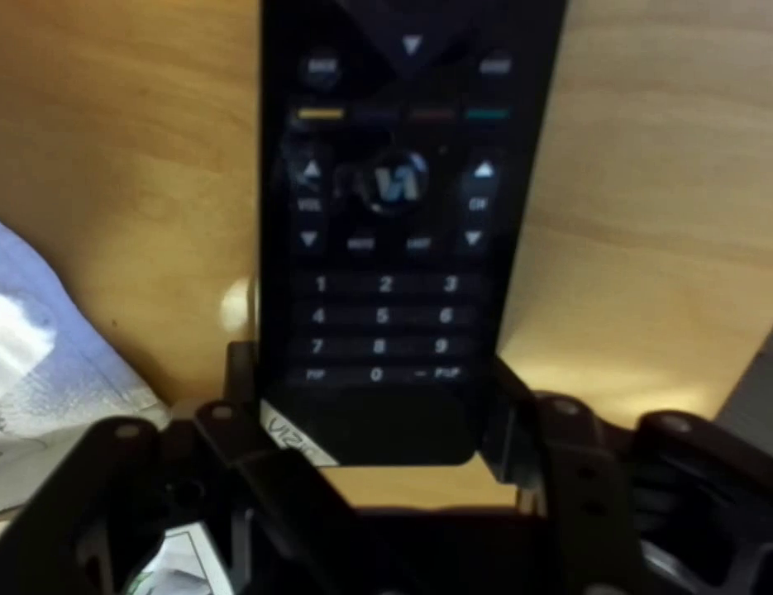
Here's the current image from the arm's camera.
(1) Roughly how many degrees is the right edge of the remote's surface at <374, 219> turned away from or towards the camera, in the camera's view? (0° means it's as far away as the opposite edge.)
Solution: 12° away.
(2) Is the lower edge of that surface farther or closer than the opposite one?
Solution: Farther.
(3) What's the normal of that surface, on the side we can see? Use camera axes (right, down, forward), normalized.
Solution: (0.22, 0.41, -0.89)
